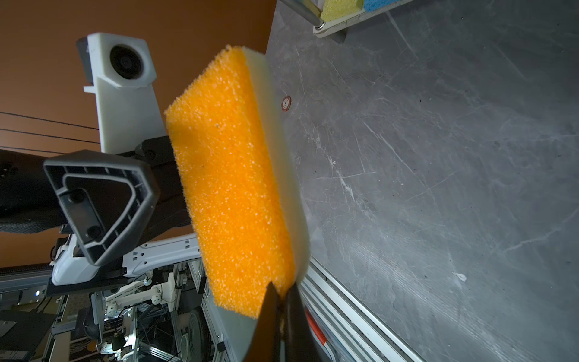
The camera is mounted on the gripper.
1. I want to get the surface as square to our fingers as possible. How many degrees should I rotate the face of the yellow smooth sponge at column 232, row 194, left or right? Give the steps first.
Normal (right, down, forward): (-0.56, 0.20, -0.81)
Fingers: (-0.04, -0.47, 0.88)
Result: turn it 37 degrees right
